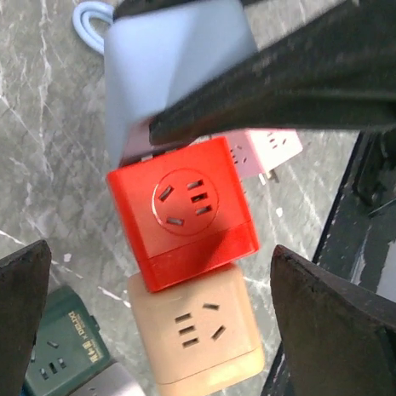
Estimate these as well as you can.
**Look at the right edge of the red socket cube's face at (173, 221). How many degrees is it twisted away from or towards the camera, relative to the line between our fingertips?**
10 deg away from the camera.

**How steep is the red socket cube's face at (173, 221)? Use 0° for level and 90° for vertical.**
21 deg.

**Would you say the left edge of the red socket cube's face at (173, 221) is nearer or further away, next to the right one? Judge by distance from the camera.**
Nearer.

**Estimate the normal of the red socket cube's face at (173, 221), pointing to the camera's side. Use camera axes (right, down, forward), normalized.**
x=0.22, y=0.07, z=-0.97

